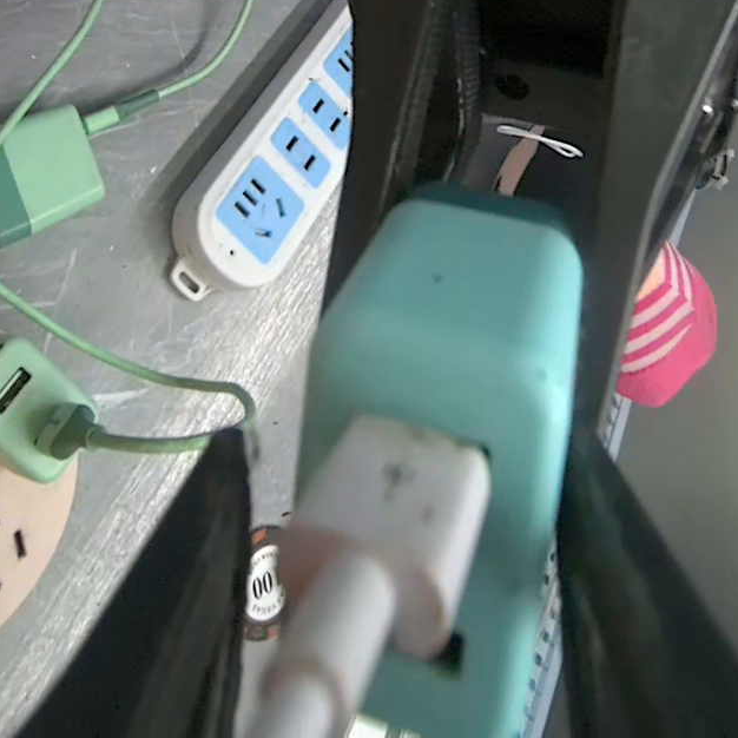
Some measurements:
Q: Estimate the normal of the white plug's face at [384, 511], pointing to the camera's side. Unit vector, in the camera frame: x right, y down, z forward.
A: [0.06, -0.71, -0.70]
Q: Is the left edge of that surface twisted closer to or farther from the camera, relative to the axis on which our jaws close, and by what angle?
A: Closer by 5°
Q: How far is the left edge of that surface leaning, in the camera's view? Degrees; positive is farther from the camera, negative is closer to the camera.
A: -5
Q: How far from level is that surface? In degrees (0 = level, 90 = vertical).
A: 55°
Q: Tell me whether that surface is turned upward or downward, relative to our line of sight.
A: Up
